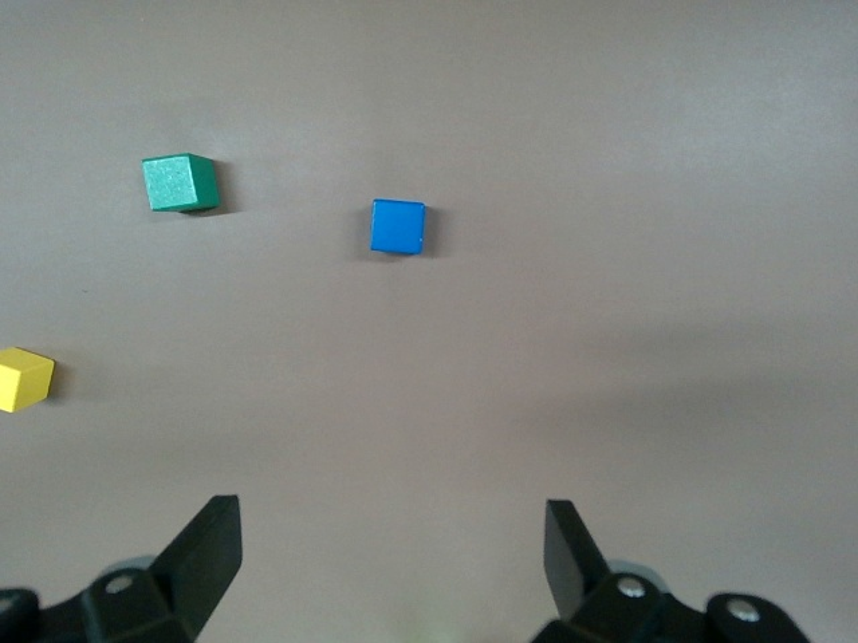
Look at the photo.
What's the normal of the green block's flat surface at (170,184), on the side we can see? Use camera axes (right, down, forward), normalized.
x=-0.03, y=0.14, z=-0.99
